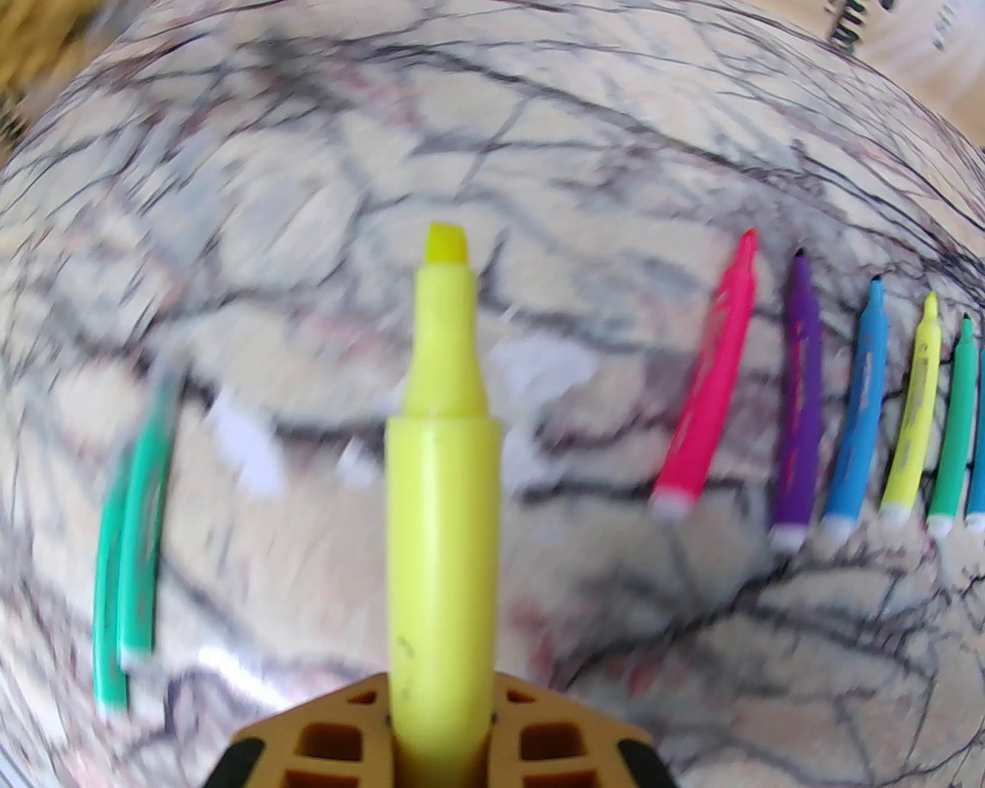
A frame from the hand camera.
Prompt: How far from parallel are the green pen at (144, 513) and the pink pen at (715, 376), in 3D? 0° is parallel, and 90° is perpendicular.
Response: 25°

